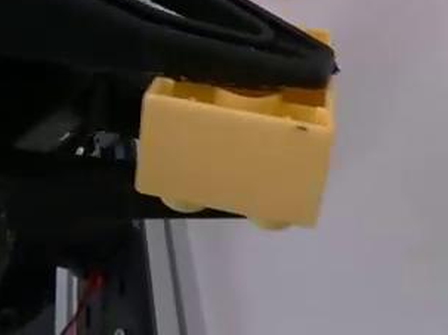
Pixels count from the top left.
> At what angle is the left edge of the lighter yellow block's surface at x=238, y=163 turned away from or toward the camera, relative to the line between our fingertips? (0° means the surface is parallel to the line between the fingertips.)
6 degrees away.
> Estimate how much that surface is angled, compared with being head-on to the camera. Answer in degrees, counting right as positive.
-7
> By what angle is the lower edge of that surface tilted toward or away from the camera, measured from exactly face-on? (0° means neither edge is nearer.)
32 degrees away.
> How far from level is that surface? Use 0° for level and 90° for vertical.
62 degrees.
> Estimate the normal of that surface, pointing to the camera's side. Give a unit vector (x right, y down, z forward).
[-0.13, 0.53, -0.84]
